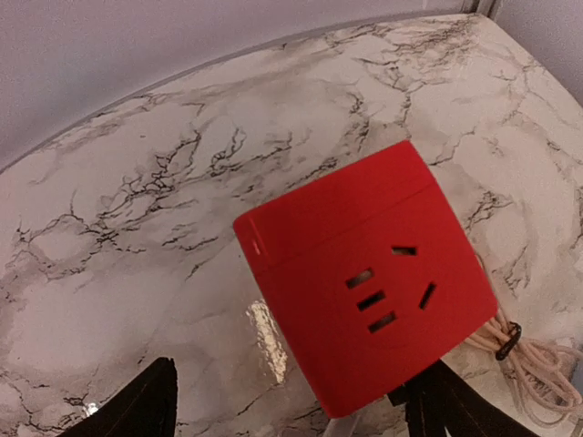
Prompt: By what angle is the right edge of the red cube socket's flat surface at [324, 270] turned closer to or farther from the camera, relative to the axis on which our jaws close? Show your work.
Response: Normal (right, down, forward): x=-0.03, y=-0.30, z=-0.95
Line between the fingertips: x=1.00, y=-0.01, z=0.02
Result: Closer by 3°

